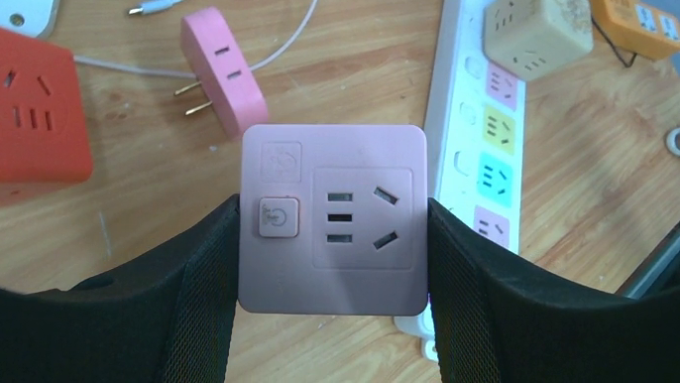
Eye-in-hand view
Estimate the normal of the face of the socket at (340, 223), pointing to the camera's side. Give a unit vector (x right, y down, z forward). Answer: [0.02, -0.16, -0.99]
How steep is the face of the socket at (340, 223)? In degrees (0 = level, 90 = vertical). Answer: 28°
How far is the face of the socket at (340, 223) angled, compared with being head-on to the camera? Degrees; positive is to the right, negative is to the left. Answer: 1
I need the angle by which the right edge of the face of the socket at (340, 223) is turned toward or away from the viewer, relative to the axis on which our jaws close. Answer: away from the viewer by 1°
